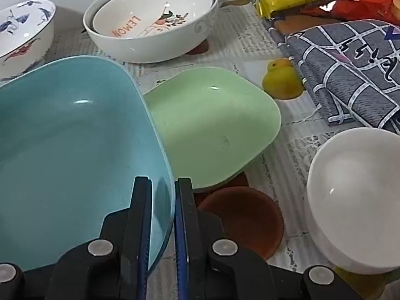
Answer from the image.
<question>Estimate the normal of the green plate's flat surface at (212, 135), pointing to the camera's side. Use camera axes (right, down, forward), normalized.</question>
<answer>[-0.10, -0.60, -0.80]</answer>
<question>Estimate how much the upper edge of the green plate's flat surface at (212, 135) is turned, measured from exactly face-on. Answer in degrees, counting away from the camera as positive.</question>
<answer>39</answer>
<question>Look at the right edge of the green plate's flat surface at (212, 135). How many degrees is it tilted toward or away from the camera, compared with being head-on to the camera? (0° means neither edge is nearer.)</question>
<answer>toward the camera by 5 deg</answer>
